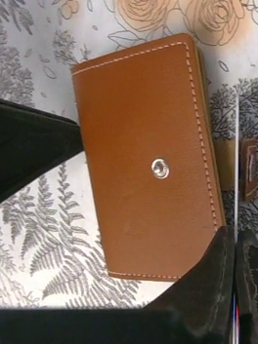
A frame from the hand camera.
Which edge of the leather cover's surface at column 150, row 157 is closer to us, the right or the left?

the right edge

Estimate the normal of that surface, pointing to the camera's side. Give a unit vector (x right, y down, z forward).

x=-0.67, y=0.16, z=-0.73

